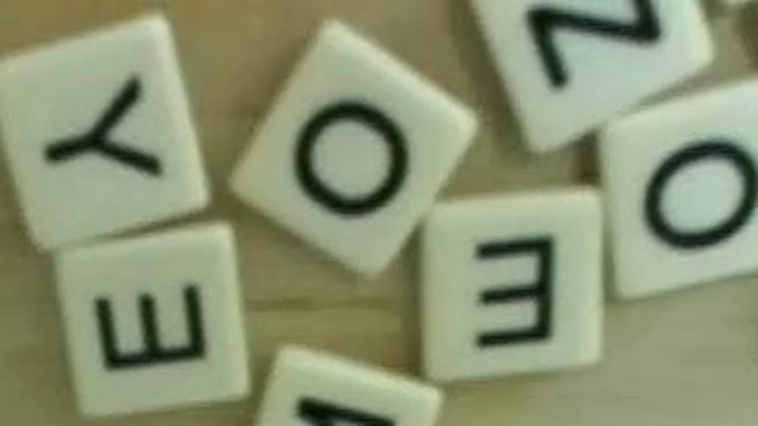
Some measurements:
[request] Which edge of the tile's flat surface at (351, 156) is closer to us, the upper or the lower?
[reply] the upper edge
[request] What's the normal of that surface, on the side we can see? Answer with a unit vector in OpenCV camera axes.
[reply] (0.10, 0.24, -0.97)
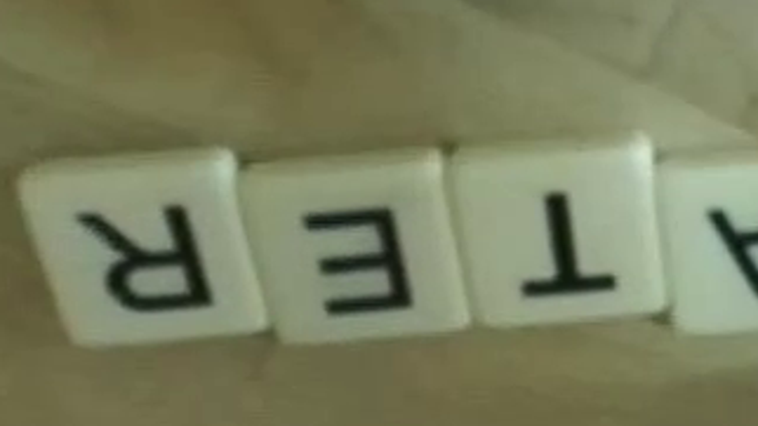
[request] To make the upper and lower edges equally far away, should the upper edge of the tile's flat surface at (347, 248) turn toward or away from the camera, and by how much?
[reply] turn it 29 degrees away from the camera
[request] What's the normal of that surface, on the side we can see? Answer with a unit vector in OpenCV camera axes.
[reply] (-0.11, 0.46, -0.88)
